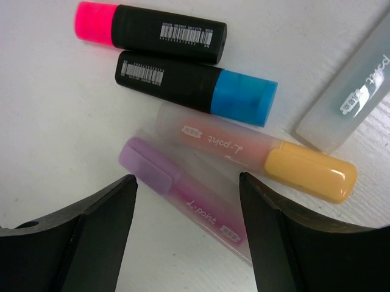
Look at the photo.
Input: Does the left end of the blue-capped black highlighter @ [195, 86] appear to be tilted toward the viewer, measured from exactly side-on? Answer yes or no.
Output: no
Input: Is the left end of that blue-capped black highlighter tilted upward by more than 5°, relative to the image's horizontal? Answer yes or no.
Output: yes
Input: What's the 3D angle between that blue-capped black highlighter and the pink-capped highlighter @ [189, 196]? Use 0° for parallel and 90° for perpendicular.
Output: 20°
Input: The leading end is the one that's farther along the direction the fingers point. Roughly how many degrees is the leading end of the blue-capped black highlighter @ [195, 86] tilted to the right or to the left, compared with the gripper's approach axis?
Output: left by 63°
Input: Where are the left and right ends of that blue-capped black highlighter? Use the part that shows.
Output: [116, 66] and [270, 106]
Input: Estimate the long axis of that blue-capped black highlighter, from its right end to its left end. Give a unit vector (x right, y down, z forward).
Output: (-0.89, -0.32, 0.32)
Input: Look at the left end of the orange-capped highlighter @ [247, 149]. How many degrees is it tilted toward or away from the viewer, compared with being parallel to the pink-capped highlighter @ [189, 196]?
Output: away by 9°
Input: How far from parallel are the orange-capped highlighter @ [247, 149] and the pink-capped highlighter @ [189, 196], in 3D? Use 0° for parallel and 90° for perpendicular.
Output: 18°
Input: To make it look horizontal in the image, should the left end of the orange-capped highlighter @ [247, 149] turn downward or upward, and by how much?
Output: turn it down by 21°
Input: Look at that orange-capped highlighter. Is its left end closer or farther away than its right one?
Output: farther away
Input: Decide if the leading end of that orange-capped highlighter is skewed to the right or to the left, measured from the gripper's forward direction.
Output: left
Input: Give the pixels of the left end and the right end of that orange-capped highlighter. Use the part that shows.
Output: [157, 115] and [352, 189]
